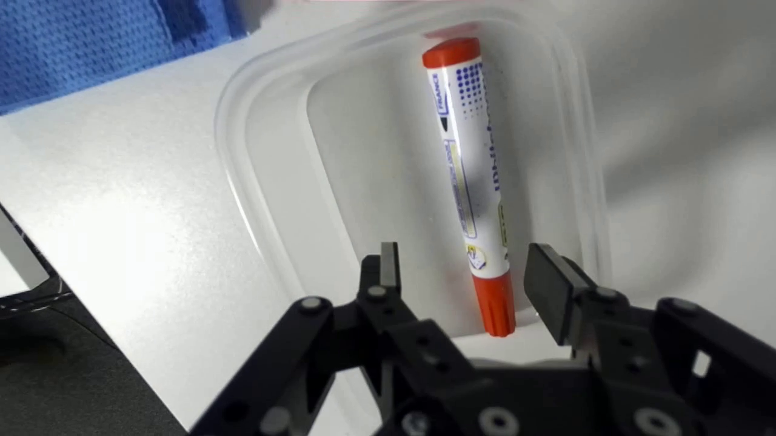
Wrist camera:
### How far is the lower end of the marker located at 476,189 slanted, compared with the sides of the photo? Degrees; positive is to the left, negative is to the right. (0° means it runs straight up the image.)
-10

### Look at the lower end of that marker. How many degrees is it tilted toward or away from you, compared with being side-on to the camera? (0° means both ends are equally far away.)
28 deg away from me.

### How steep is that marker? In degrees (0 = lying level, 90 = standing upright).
1 deg.

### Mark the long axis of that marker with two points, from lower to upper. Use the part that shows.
503,337 and 449,39

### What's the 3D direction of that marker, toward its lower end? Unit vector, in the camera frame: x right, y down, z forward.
x=0.25, y=0.86, z=0.44

